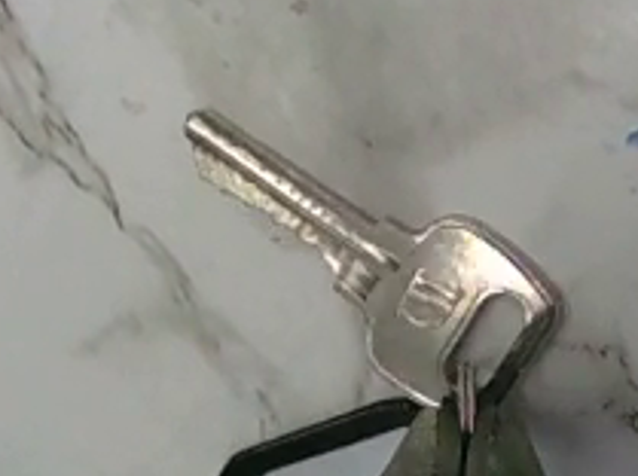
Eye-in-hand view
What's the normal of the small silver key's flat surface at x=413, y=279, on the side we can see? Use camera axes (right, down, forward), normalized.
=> x=-0.49, y=0.26, z=-0.83
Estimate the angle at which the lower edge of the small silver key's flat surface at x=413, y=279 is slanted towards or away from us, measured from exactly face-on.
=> 19° away
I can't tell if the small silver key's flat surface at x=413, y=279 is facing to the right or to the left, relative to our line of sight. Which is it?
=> Left
